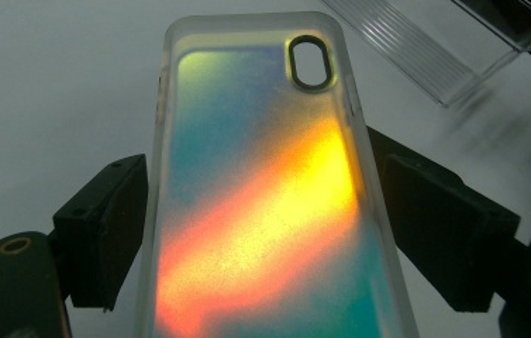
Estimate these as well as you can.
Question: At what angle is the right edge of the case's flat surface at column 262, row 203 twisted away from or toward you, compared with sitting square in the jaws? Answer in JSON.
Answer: {"direction": "toward", "degrees": 2}

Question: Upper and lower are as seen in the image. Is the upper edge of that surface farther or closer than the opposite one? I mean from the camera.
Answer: Farther.

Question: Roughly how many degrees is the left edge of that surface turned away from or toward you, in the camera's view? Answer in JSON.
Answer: {"direction": "toward", "degrees": 4}

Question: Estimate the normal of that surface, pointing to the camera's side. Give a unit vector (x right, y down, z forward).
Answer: [0.07, -0.45, -0.89]

